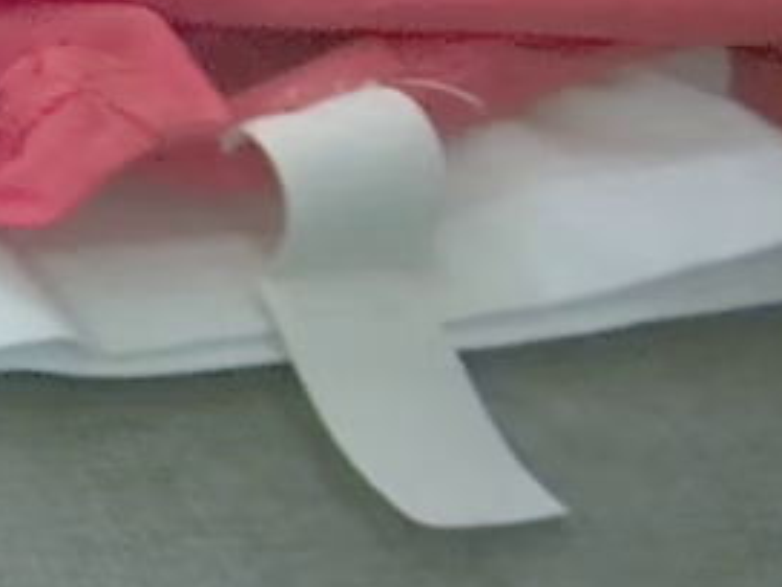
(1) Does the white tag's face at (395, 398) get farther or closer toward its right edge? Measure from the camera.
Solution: Farther
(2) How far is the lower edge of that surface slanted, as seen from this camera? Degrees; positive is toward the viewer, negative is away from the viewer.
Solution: 22
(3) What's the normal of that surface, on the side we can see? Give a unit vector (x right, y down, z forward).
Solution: x=0.55, y=-0.37, z=-0.75
